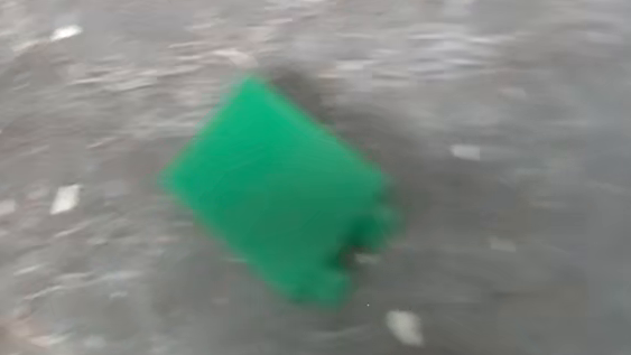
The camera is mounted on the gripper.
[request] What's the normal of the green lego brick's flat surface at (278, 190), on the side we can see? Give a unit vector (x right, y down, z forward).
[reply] [-0.12, -0.26, -0.96]
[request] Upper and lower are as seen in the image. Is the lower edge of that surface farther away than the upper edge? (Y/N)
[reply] N
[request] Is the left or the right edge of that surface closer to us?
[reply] The right edge
